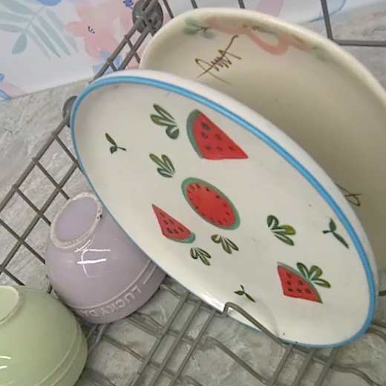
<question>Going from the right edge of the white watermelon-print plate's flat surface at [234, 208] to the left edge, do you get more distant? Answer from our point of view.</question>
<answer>yes</answer>
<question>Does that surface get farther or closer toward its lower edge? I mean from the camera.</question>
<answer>farther</answer>
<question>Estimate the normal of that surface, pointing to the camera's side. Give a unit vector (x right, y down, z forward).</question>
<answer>x=-0.56, y=0.69, z=-0.45</answer>
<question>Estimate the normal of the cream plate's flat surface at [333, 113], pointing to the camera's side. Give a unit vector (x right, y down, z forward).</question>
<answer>x=-0.64, y=0.66, z=-0.39</answer>
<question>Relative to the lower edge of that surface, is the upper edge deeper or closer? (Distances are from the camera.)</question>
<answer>closer</answer>
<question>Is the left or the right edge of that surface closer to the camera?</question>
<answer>right</answer>
